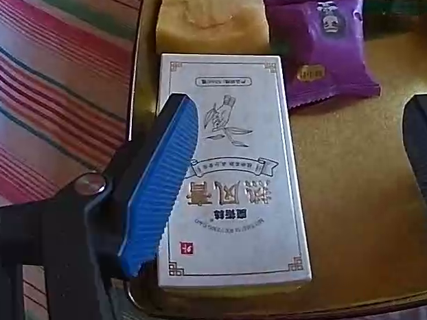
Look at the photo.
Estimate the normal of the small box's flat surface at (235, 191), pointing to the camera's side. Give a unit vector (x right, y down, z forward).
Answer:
x=0.01, y=-0.35, z=-0.94
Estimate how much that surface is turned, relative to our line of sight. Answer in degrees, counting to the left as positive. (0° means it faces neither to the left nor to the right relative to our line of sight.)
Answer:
-3
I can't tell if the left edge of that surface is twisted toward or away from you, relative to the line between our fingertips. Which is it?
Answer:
Toward me.
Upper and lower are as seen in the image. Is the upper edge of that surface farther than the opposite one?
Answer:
Yes.
